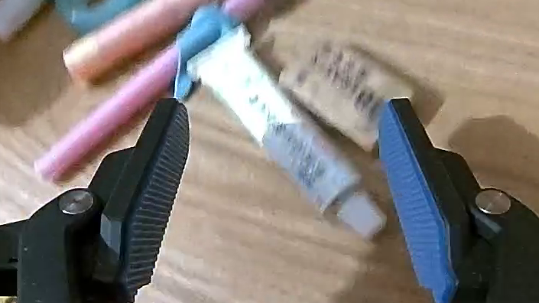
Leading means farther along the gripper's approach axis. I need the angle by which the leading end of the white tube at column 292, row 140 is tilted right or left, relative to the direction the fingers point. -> 37 degrees left
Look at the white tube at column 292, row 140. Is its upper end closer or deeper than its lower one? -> deeper
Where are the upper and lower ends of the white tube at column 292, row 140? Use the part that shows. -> column 210, row 44 and column 377, row 233
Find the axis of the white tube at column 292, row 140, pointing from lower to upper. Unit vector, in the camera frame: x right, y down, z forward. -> x=-0.56, y=-0.69, z=0.45
